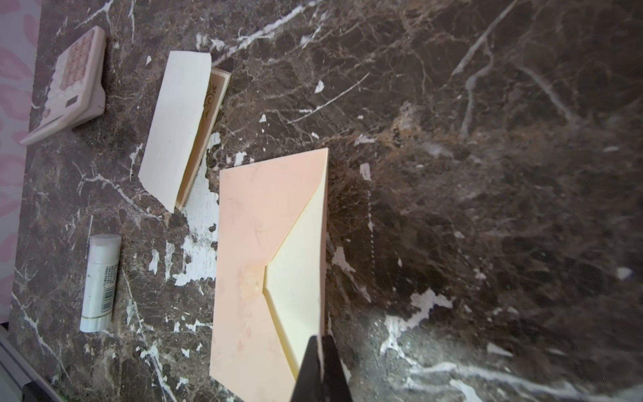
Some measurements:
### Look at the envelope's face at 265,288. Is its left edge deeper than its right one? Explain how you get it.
Normal (right, down, forward): [-0.56, -0.10, -0.82]
Result: yep

